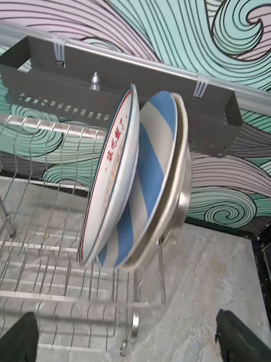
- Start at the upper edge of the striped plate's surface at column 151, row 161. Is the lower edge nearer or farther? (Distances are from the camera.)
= nearer
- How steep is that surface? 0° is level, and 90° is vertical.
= 68°
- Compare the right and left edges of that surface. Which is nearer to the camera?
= the right edge
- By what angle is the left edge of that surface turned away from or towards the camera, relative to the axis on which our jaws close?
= away from the camera by 59°
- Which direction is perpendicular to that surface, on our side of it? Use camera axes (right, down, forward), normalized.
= (-0.84, -0.38, -0.39)
